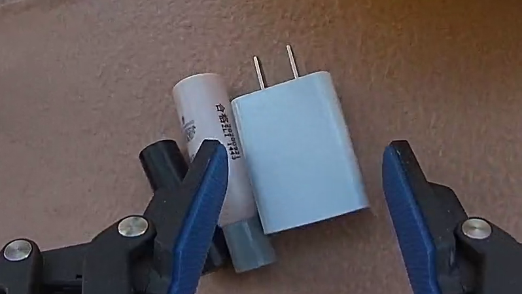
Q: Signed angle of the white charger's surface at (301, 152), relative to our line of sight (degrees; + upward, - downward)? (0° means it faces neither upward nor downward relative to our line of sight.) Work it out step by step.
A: Normal (right, down, forward): [-0.27, -0.13, -0.95]
Result: 7
